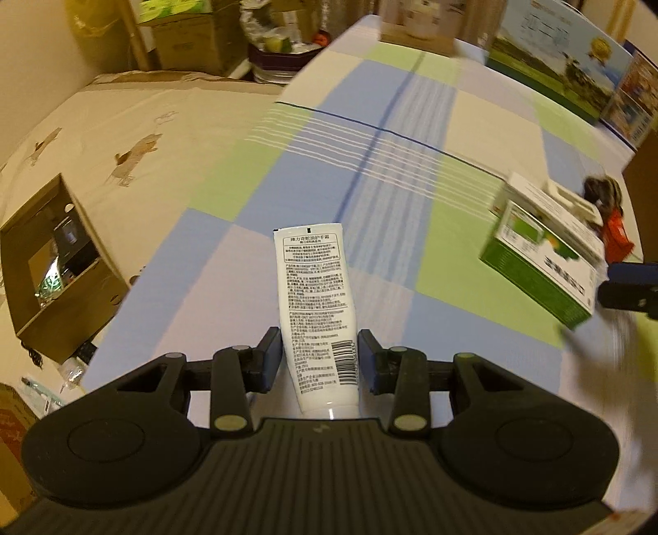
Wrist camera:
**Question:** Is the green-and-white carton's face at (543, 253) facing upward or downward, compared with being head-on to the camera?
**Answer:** Up

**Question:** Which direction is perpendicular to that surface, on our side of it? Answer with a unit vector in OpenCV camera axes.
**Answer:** (0.05, -0.48, -0.88)

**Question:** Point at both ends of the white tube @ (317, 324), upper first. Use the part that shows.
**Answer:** (306, 225) and (328, 421)

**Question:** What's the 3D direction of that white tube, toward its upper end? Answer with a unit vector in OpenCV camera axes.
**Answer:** (-0.12, -0.86, 0.49)

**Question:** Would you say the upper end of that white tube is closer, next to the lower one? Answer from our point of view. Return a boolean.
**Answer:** False

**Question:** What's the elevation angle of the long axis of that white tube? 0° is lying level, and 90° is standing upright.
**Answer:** 3°

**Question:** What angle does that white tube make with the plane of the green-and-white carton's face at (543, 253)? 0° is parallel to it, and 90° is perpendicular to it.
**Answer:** 2°

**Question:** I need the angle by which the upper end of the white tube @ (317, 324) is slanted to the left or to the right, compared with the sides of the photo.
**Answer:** Left by 6°

